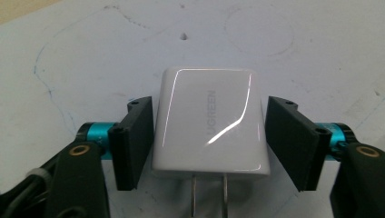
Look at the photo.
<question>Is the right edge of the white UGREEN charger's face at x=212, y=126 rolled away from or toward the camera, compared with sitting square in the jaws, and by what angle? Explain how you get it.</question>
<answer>Normal (right, down, forward): (0.00, -0.42, -0.91)
Line between the fingertips: (1.00, 0.00, 0.00)
Result: 0°</answer>
